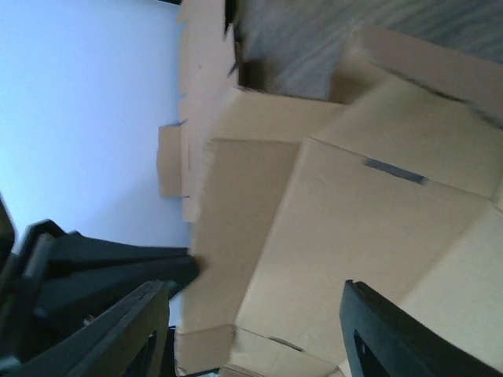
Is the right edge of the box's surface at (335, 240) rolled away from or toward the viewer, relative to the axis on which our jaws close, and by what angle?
8° toward

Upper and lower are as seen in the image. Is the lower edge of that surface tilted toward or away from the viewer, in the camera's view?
away

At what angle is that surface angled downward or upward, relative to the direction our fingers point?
9° down

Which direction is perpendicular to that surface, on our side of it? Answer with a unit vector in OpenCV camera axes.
(-0.14, 0.56, -0.81)

